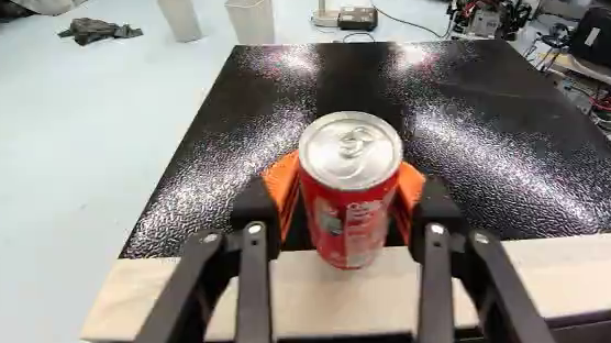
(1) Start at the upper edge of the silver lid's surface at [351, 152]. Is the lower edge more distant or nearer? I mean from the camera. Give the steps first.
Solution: Normal (right, down, forward): [-0.11, -0.55, -0.83]
Result: nearer
